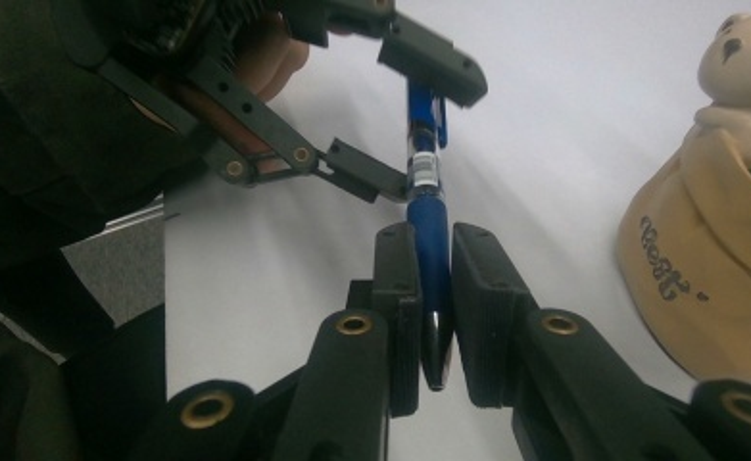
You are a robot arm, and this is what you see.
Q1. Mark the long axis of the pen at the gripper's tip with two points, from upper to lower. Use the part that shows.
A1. (417, 80) and (442, 388)

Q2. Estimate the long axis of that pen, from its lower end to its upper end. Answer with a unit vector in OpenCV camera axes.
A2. (0.02, -0.77, 0.64)

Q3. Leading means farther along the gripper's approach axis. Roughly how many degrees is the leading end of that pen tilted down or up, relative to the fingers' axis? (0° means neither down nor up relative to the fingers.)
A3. 32 degrees up

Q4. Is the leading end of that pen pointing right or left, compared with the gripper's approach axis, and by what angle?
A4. 0 degrees

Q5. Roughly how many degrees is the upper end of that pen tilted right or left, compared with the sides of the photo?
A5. 5 degrees left

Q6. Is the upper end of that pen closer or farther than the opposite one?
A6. Farther

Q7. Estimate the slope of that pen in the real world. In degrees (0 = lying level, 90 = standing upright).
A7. 2 degrees

